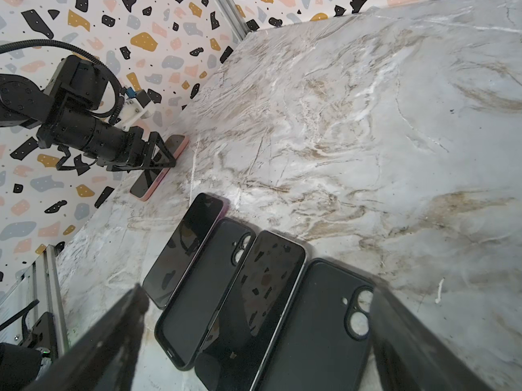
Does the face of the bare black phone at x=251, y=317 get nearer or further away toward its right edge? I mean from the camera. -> nearer
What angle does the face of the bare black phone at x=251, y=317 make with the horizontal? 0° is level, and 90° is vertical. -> 3 deg
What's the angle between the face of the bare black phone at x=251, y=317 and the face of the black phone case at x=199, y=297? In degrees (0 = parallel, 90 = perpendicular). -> 3 deg
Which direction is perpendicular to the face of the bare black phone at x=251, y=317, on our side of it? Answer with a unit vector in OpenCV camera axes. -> (-0.51, -0.48, -0.71)
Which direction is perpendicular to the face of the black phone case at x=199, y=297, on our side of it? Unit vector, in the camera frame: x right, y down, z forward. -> (-0.49, -0.53, -0.69)
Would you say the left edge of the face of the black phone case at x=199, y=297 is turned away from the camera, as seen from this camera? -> yep
